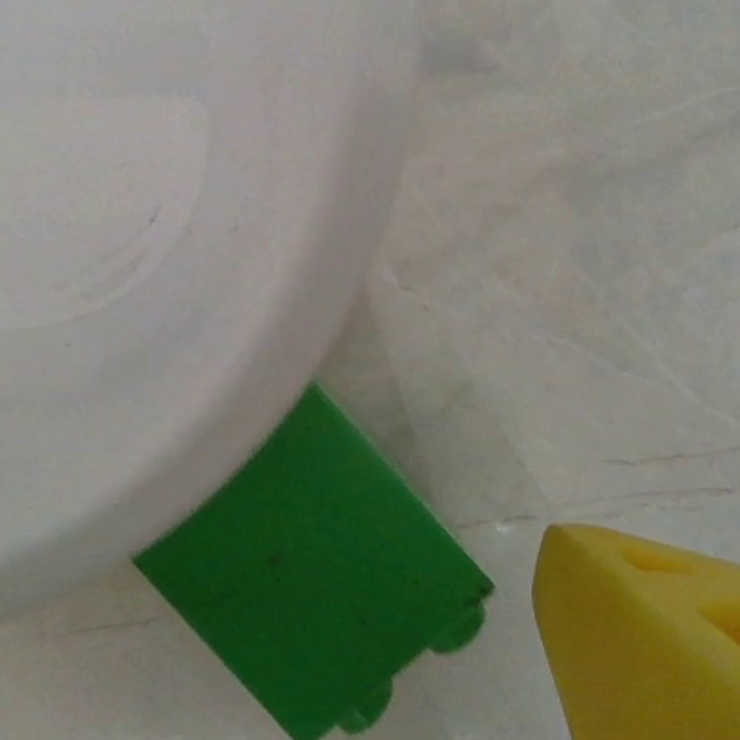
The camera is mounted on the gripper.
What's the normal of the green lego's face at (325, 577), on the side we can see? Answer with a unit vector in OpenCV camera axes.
x=0.10, y=0.08, z=-0.99

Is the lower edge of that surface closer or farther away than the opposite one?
farther away

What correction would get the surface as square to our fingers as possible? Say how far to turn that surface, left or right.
turn it right by 3 deg

